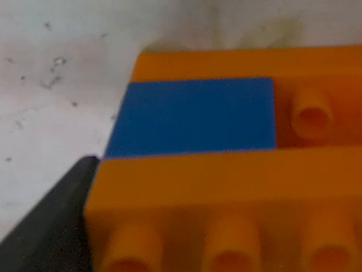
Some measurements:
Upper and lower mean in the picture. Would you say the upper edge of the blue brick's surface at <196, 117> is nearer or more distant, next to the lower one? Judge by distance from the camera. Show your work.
Normal (right, down, forward): x=-0.11, y=-0.71, z=-0.69
Result: more distant
